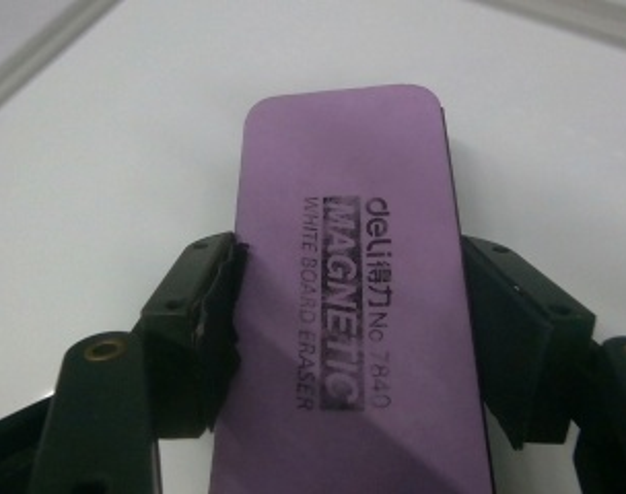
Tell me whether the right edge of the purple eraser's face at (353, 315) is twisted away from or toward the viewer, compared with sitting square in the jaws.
Toward.

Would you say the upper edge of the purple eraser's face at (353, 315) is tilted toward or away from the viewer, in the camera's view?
Away.

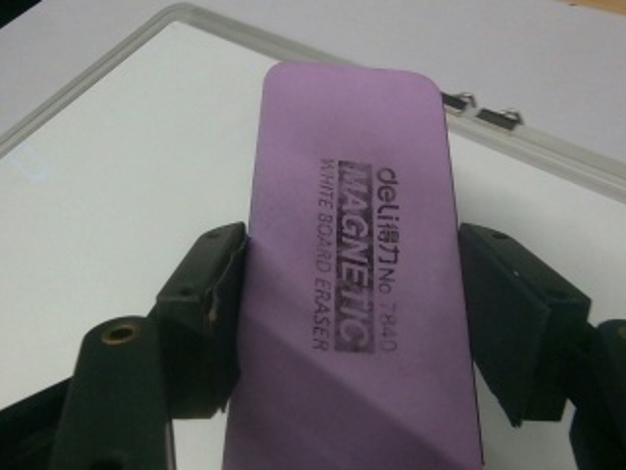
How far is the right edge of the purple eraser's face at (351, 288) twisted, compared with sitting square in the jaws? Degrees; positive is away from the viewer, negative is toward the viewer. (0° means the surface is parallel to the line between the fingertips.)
1

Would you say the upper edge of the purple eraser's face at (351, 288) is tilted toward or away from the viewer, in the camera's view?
Away.

